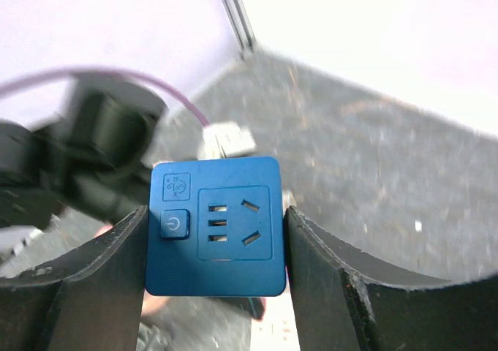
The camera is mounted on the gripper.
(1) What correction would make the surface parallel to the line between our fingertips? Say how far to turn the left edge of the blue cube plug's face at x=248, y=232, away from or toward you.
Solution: turn it toward me by 7 degrees
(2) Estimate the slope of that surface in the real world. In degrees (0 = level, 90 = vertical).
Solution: 25 degrees
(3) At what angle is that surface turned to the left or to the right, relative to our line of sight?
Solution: left by 2 degrees
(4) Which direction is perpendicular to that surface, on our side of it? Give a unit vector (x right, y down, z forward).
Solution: [-0.04, -0.26, -0.96]
